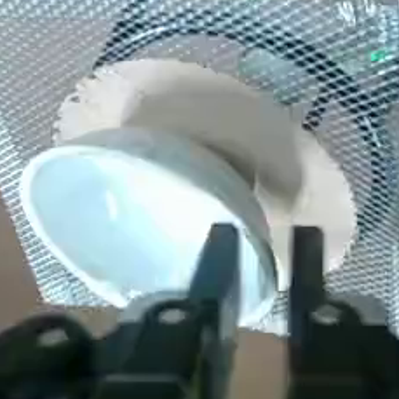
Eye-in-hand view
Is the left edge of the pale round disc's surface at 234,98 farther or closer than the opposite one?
farther

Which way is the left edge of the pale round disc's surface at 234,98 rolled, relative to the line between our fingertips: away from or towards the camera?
away

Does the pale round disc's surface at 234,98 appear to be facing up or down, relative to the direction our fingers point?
down

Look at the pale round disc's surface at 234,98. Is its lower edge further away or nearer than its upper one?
further away

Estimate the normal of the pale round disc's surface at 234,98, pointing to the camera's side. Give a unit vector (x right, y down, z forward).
[-0.35, 0.65, -0.67]

